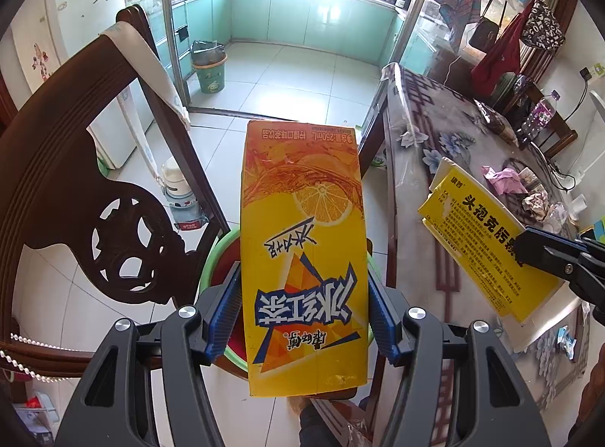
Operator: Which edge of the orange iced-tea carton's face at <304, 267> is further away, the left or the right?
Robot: Right.
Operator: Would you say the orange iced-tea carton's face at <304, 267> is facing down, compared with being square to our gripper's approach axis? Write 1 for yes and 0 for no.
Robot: 0
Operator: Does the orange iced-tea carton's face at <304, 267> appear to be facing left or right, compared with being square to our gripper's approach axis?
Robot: Right.
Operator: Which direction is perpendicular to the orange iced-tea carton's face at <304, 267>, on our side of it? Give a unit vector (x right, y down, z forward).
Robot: [0.17, -0.17, -0.97]
